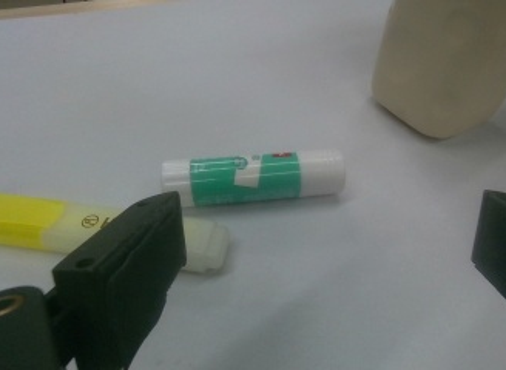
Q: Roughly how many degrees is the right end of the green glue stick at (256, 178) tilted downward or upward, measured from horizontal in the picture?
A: Upward by 5°
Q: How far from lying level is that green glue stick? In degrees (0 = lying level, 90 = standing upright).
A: 1°
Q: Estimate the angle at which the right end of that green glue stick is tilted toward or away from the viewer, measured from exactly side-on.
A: Away from the viewer by 4°
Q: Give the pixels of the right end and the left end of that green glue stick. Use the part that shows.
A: (344, 171) and (162, 186)
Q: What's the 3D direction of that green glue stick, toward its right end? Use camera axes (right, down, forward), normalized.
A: x=0.99, y=-0.09, z=0.05
